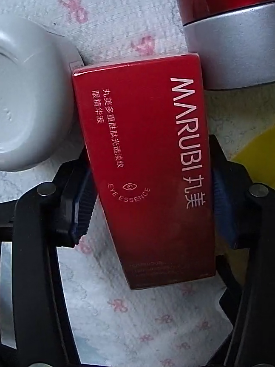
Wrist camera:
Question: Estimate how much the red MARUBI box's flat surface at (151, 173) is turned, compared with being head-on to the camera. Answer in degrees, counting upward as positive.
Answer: -28

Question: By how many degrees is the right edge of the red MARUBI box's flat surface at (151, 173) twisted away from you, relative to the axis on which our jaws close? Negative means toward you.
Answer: 3

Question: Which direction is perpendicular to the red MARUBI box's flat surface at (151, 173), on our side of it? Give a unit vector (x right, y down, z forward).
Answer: (0.00, 0.51, -0.86)

